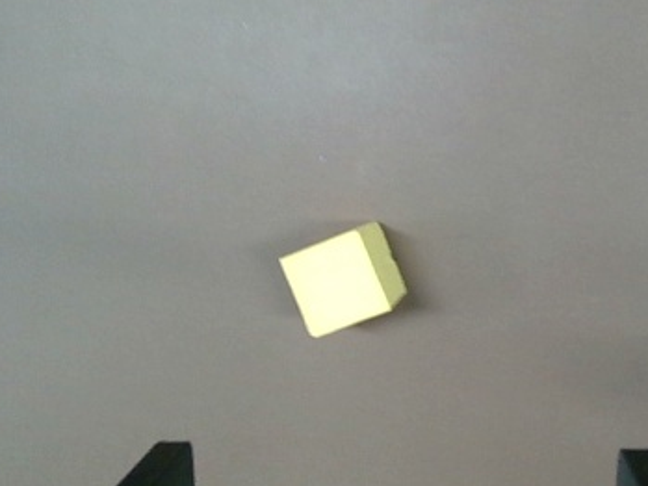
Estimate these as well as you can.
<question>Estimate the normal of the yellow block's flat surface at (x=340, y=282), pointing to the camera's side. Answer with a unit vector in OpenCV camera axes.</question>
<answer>(-0.29, 0.13, -0.95)</answer>
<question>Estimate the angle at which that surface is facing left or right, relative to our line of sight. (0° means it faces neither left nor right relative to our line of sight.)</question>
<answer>16 degrees left</answer>
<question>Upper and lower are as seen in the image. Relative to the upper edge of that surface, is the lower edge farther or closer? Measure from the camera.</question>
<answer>farther</answer>
